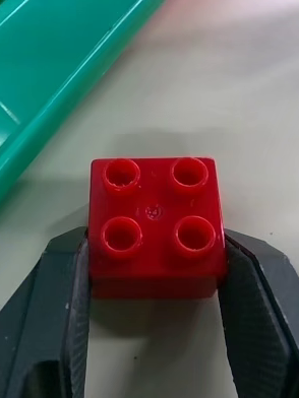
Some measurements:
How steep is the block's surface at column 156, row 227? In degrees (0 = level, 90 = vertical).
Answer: 3°
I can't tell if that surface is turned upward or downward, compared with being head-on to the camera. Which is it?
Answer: up
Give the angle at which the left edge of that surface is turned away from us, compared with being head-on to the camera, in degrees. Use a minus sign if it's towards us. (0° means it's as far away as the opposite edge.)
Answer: -1
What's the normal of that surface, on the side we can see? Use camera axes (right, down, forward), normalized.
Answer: x=0.00, y=-0.47, z=-0.88
